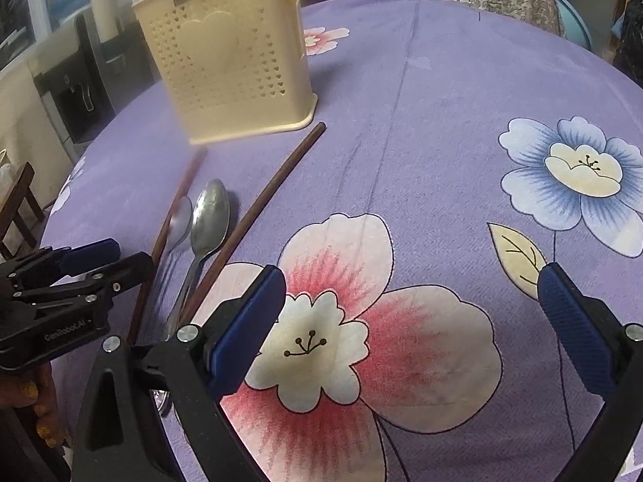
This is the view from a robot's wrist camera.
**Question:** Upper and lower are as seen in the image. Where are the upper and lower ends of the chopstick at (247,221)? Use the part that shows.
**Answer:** (323,123) and (182,324)

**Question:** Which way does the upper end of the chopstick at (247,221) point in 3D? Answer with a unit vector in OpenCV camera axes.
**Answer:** x=0.45, y=-0.79, z=0.42

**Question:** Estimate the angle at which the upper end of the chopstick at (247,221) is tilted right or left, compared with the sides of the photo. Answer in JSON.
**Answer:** {"direction": "right", "degrees": 35}

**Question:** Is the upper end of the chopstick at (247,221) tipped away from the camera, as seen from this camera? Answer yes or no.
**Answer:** yes

